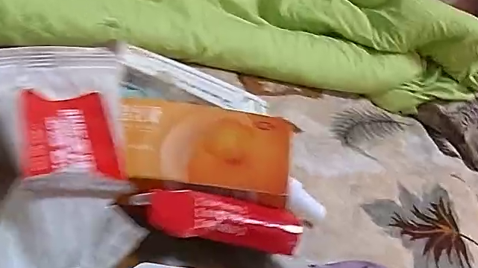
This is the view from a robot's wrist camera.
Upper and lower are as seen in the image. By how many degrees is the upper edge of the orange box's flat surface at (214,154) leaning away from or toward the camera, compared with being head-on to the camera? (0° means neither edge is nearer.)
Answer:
away by 34 deg
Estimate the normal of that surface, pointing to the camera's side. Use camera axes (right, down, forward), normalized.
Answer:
[0.13, -0.60, -0.79]
